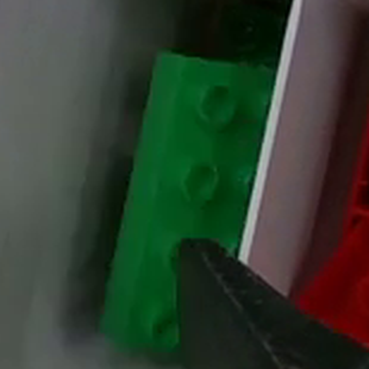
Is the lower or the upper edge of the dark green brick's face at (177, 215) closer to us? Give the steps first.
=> Normal (right, down, forward): (0.18, 0.13, -0.98)
Result: upper
